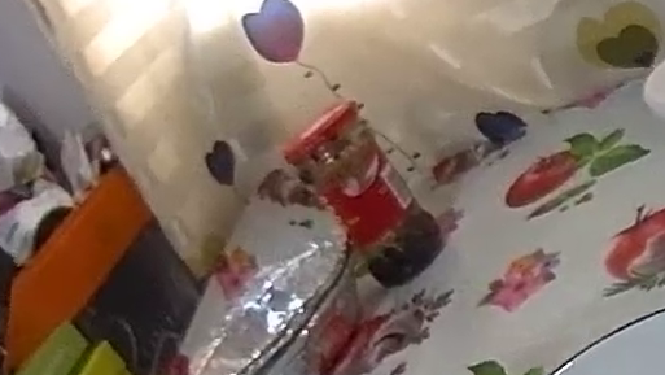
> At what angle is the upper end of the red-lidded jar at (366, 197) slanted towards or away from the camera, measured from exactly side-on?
16 degrees towards
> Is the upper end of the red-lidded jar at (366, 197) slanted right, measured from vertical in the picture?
no
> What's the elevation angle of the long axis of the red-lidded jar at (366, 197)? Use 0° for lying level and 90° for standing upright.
88 degrees
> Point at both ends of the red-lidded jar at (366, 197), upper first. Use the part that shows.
(316, 118) and (418, 274)
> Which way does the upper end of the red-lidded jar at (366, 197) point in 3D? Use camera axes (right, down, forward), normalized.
(-0.57, -0.79, -0.24)
